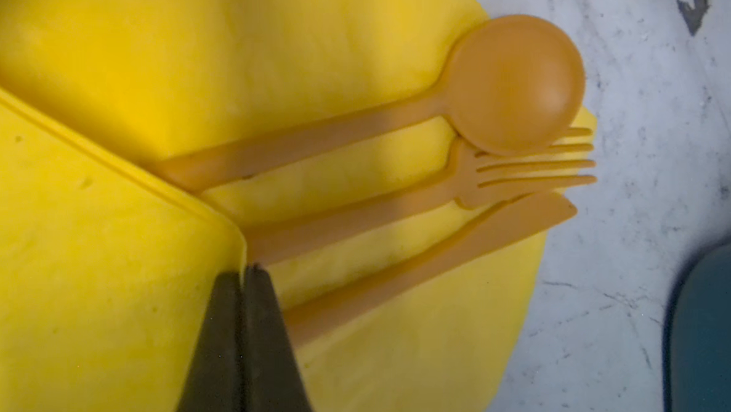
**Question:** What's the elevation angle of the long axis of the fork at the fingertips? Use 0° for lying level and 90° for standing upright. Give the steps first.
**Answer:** Ends: left 246,248; right 594,149
Axis, right to left (right, down, forward): (-0.80, 0.24, -0.55)
Up: (0.61, 0.26, -0.75)
Result: 1°

